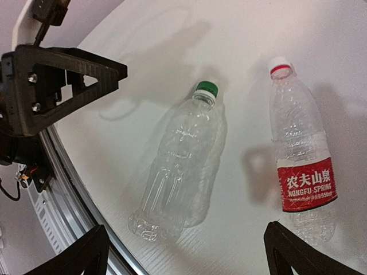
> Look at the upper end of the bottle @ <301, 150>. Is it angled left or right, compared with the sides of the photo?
left
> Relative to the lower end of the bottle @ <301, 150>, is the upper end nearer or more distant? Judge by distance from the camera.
more distant
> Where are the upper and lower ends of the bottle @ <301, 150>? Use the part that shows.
<275, 58> and <312, 246>
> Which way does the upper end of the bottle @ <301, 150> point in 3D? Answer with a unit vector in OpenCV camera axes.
[-0.02, -0.93, 0.37]
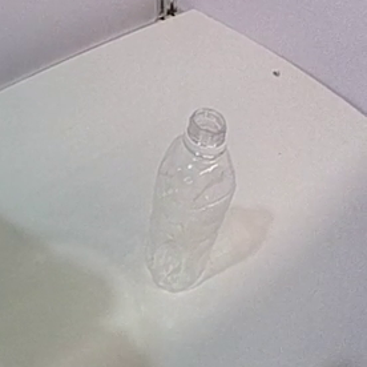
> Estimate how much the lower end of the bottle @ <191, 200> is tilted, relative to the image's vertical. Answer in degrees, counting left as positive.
15
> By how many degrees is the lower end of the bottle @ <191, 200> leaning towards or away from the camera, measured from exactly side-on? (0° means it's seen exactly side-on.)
45 degrees away
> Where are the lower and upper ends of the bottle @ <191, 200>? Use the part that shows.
<165, 289> and <212, 109>
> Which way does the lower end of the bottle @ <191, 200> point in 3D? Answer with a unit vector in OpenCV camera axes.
[-0.18, 0.73, 0.66]
